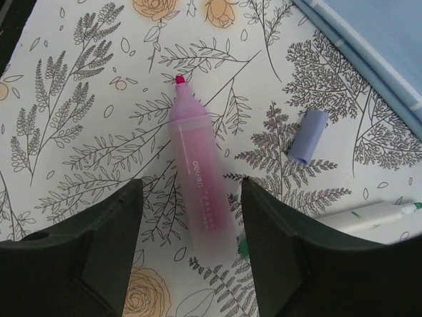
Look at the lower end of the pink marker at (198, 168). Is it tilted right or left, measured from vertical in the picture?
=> right
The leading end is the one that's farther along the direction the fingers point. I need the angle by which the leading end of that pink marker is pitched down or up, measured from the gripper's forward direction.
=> up by 33 degrees
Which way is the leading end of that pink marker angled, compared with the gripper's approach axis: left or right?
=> left
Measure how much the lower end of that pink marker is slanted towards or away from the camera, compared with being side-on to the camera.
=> towards by 3 degrees
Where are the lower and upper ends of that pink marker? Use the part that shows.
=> (219, 264) and (177, 75)
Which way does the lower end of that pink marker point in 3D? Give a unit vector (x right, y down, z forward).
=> (0.22, 0.97, -0.08)
